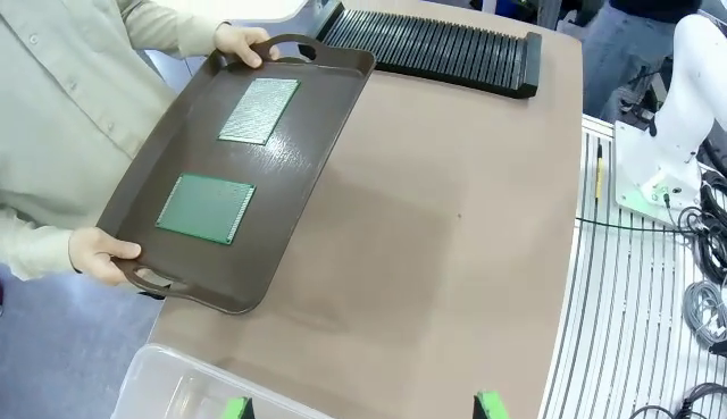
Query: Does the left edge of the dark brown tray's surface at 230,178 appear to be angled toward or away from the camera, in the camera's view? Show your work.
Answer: Normal (right, down, forward): (-0.14, -0.50, -0.85)
Result: Away from the camera
